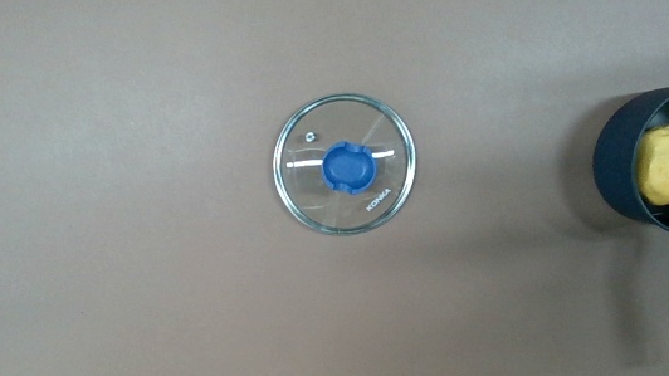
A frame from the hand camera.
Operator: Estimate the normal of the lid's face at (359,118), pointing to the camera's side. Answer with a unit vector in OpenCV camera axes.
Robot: [0.06, 0.08, -0.99]
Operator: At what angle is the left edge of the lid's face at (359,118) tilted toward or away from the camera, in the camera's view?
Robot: toward the camera by 6 deg
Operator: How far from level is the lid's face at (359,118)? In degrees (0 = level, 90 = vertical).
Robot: 0 deg
